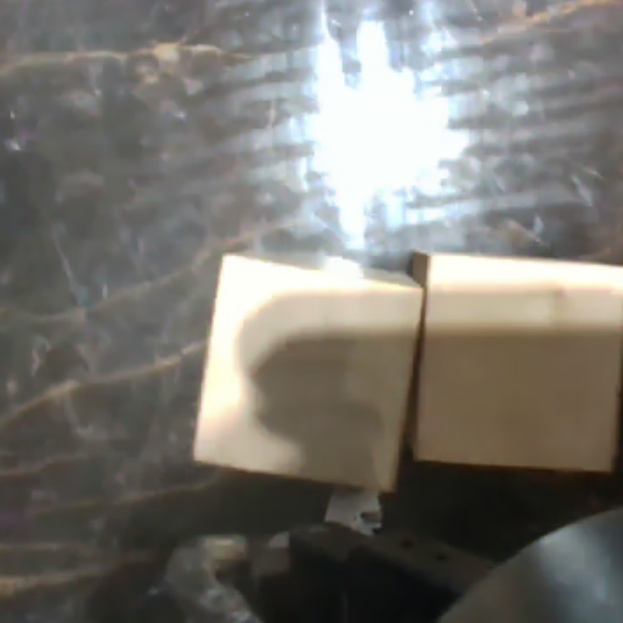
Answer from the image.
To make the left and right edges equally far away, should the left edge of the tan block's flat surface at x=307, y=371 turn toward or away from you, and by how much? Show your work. Normal (right, down, forward): (-0.07, 0.10, -0.99)
Result: turn it toward me by 4 degrees
